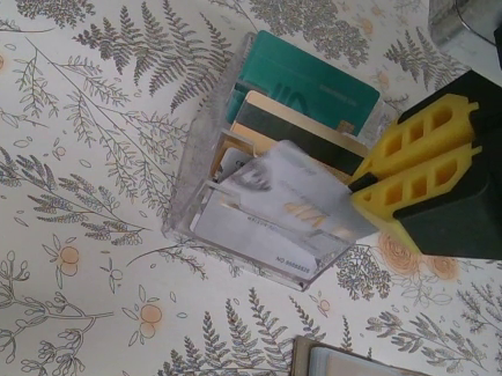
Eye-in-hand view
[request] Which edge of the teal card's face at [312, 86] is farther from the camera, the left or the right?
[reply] right
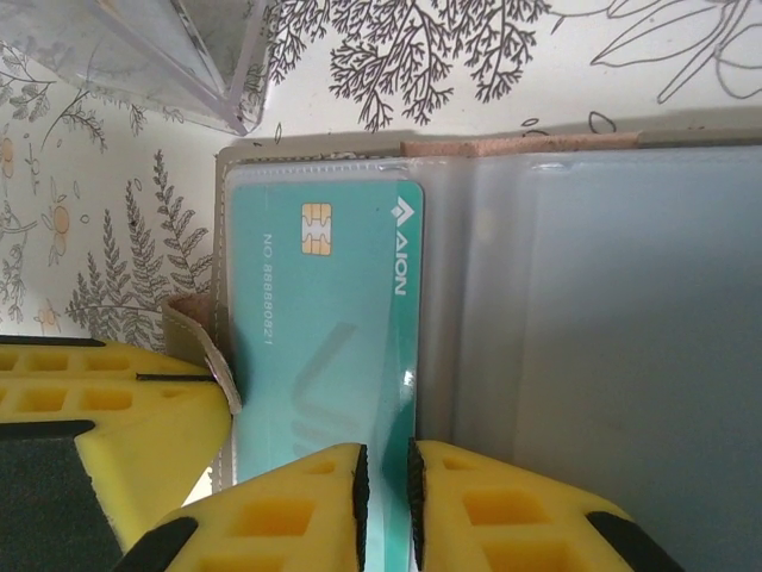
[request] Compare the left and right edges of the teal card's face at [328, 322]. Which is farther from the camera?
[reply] left
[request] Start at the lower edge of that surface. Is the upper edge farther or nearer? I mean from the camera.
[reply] nearer
